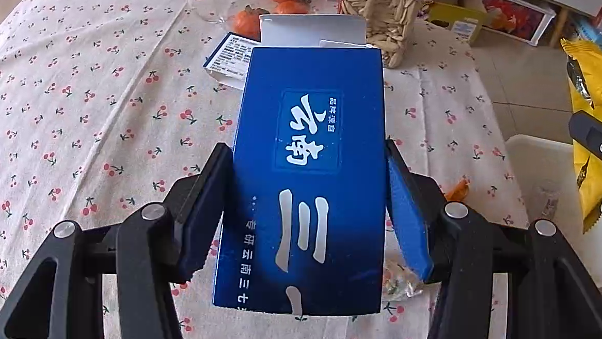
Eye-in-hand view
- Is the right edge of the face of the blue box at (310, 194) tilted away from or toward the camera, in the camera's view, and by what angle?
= toward by 1°
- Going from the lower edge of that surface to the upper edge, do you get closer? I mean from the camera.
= no
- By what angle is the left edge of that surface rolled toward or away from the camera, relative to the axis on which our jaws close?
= away by 3°
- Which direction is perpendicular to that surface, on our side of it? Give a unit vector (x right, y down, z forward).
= x=-0.05, y=-0.30, z=-0.95
